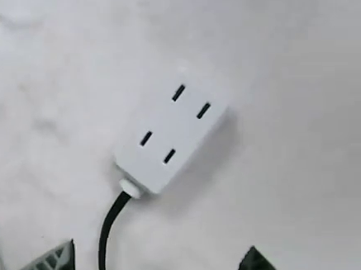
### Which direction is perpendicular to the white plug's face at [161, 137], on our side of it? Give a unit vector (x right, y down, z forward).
x=-0.05, y=-0.05, z=-1.00

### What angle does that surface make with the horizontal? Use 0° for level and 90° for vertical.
8 degrees

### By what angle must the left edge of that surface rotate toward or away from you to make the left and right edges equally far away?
turn it 5 degrees toward me

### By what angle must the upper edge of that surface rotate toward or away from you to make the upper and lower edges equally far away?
turn it 2 degrees toward me

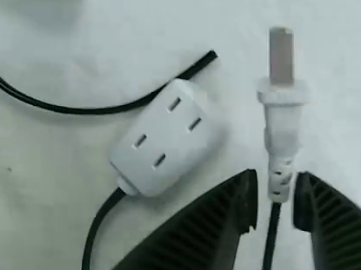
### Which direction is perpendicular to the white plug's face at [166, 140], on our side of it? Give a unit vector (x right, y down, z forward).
x=-0.37, y=0.08, z=-0.93

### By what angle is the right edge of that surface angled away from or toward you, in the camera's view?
24 degrees toward

